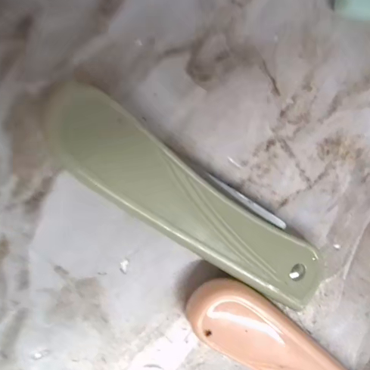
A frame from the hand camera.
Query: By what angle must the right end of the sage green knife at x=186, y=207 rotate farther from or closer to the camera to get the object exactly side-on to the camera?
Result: turn it closer to the camera by 24 degrees
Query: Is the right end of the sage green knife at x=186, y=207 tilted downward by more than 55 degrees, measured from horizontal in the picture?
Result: no
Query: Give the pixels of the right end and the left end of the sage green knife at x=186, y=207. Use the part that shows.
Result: x=313, y=295 and x=45, y=110
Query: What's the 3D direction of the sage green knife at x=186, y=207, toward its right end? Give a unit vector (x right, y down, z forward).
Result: (0.78, 0.52, 0.35)
